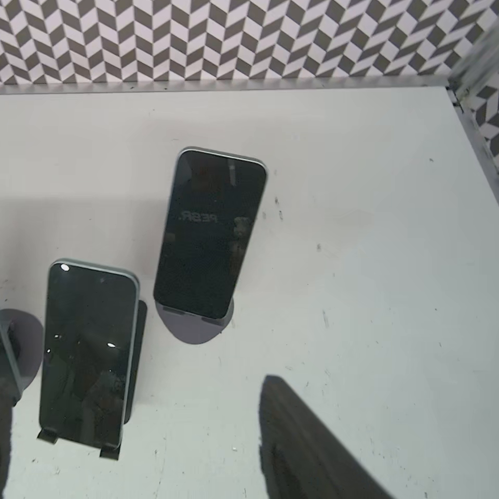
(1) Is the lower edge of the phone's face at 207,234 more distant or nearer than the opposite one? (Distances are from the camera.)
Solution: more distant
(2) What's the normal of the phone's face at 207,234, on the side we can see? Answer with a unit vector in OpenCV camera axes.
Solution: x=0.09, y=0.53, z=-0.84
